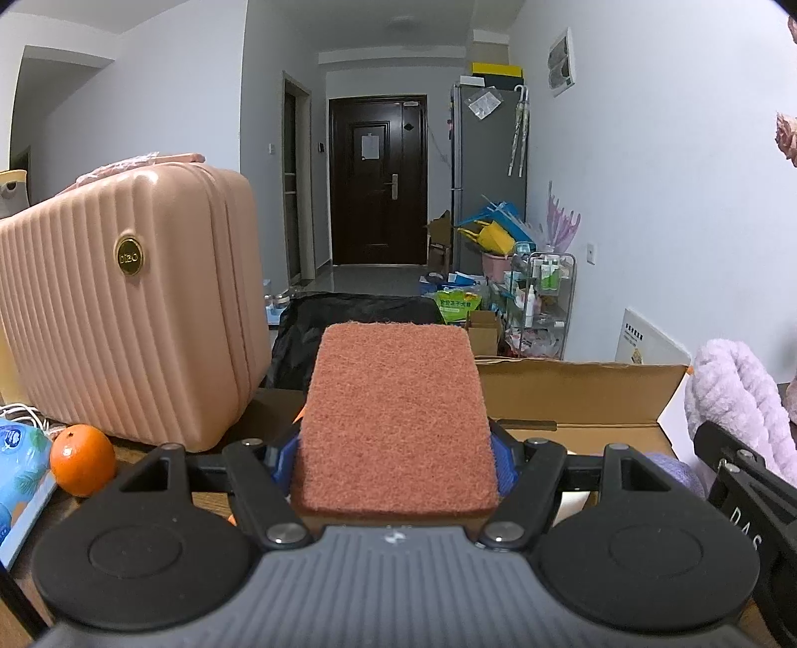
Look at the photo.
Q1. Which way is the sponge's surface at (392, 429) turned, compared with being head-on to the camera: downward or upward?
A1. upward

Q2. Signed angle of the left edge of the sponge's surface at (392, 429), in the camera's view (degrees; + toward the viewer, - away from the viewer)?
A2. 2

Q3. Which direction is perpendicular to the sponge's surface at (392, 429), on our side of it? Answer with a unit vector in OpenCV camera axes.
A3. x=0.04, y=-0.79, z=-0.61

